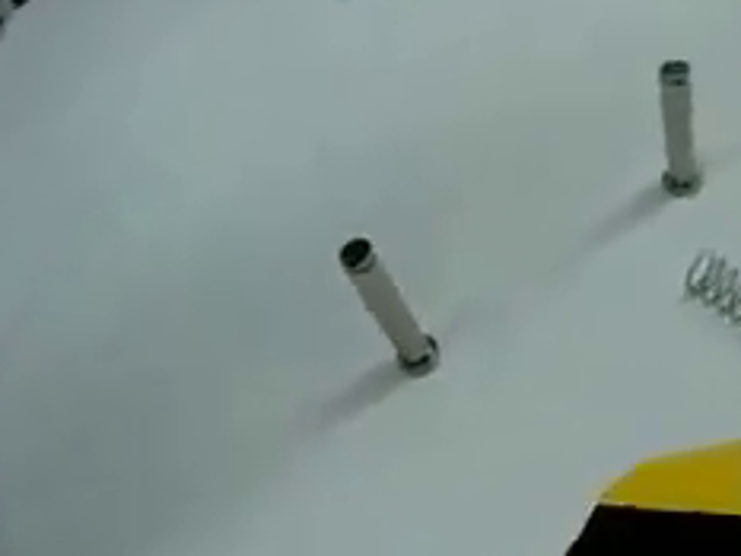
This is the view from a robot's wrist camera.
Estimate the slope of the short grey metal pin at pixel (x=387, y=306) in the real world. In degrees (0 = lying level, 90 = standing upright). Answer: 90°
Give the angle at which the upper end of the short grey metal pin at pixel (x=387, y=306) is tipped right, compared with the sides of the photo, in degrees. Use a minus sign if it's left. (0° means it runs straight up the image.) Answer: -33
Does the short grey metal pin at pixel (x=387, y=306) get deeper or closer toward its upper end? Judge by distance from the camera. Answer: Closer
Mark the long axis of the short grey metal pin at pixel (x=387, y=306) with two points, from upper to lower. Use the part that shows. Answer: (x=347, y=241) and (x=429, y=368)
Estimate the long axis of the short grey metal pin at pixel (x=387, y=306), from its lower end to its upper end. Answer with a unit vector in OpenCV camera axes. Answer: [-0.40, -0.61, -0.69]
